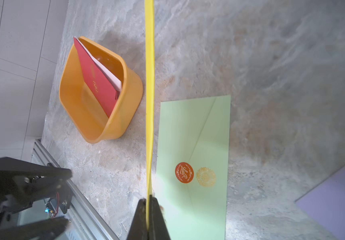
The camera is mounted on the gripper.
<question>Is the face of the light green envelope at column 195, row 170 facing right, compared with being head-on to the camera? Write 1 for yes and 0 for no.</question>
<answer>0</answer>
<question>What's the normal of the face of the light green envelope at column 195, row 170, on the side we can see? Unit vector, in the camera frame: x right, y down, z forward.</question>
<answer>[-0.42, -0.13, -0.90]</answer>
